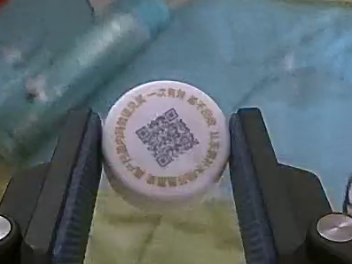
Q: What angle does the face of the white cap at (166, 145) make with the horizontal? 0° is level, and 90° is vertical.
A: 13°
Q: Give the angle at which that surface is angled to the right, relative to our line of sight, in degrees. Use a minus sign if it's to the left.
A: -5
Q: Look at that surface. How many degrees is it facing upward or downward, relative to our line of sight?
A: Upward by 17°
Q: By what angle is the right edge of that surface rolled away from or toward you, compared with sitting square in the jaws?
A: Toward me by 4°
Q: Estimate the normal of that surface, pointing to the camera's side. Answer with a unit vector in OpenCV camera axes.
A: [-0.06, -0.31, -0.95]
